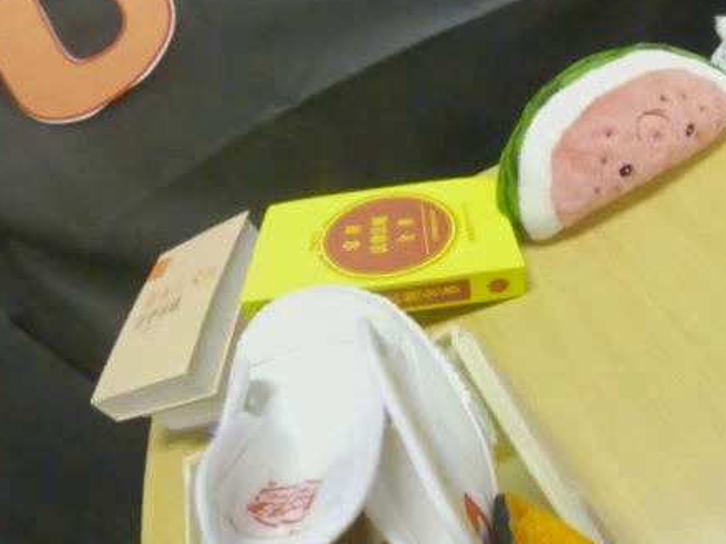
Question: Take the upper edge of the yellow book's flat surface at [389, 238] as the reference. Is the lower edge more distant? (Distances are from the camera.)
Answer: No.

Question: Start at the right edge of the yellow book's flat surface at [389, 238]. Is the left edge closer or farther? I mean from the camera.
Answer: Farther.

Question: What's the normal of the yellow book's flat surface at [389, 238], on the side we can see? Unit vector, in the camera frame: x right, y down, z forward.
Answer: x=-0.19, y=-0.67, z=-0.72

